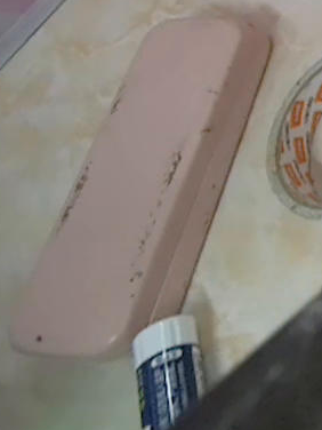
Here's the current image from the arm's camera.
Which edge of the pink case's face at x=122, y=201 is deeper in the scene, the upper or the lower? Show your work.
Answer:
Normal (right, down, forward): [-0.64, -0.26, -0.72]
Result: upper
